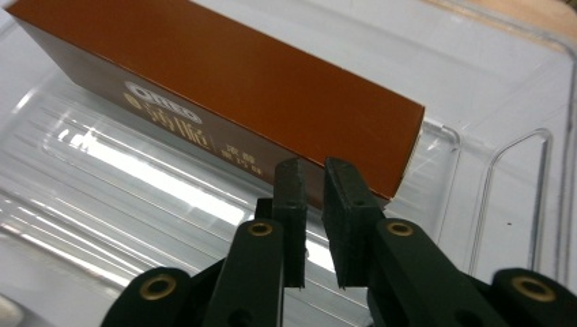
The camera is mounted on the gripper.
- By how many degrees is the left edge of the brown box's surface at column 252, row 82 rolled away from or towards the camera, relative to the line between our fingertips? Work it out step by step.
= Normal (right, down, forward): (0.07, -0.36, -0.93)
Line between the fingertips: (1.00, 0.01, 0.01)
Result: 3° towards.
